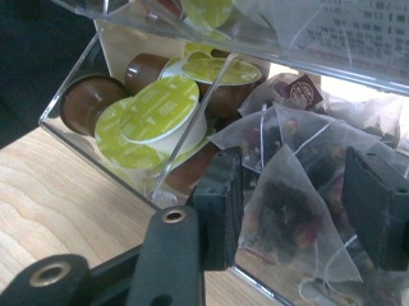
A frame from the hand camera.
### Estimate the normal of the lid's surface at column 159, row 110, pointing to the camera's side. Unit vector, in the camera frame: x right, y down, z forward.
[-0.45, -0.54, -0.71]

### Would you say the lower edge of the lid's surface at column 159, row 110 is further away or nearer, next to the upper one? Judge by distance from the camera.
nearer

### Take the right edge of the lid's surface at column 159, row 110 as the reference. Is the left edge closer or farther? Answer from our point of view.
farther

